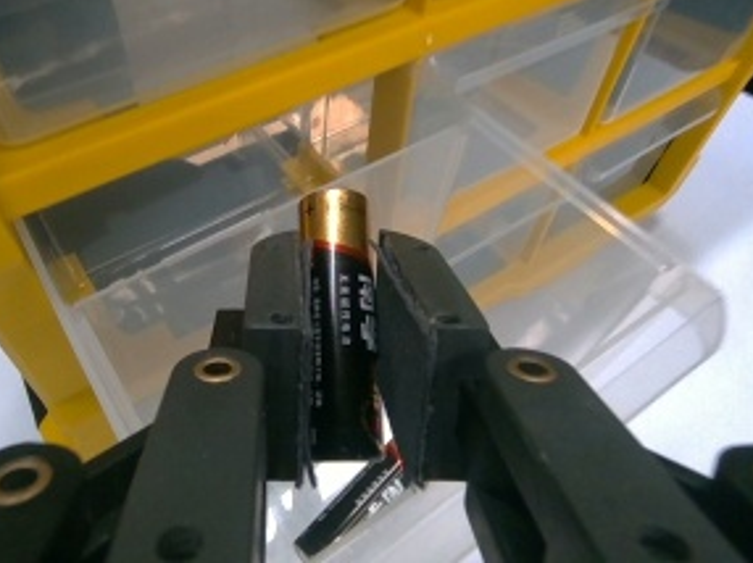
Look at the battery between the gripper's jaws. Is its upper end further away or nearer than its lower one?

further away

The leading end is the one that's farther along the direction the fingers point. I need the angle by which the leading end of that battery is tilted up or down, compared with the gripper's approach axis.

52° up

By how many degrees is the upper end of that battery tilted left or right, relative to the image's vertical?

1° left

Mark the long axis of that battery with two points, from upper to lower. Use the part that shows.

<340, 190> and <345, 459>

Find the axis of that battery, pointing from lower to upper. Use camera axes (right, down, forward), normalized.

(-0.03, -0.96, 0.29)

